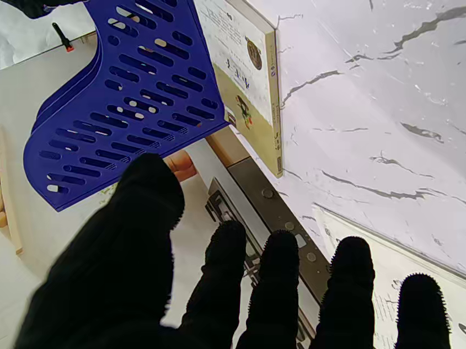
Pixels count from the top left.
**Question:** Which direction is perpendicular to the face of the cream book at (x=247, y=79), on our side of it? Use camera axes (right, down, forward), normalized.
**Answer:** [-0.86, 0.48, -0.15]

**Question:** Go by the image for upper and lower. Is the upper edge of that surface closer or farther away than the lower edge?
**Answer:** closer

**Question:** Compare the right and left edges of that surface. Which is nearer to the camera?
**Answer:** right

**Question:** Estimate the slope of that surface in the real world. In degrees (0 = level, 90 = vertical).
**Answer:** 1 degree

